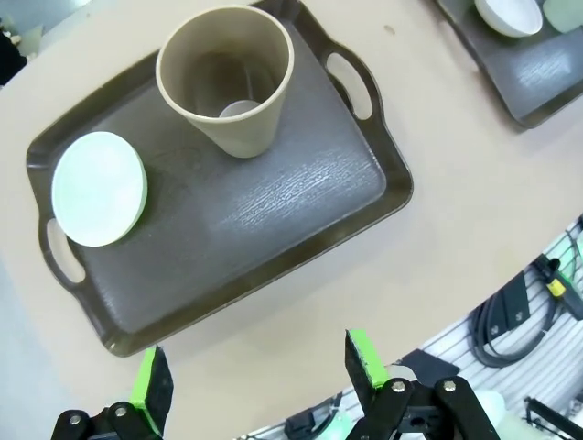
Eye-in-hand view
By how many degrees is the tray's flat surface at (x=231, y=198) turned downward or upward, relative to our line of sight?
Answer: 4° upward
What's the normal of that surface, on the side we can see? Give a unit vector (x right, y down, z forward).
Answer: [0.04, -0.01, -1.00]
